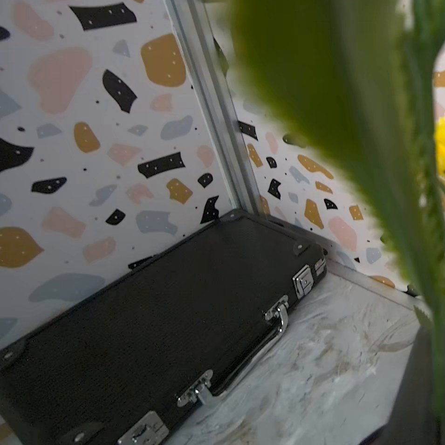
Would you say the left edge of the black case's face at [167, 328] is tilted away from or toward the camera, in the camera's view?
Away from the camera

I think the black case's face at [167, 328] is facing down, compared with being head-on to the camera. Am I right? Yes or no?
No

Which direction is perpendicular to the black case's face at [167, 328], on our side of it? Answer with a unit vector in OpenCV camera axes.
[-0.29, -0.80, -0.53]

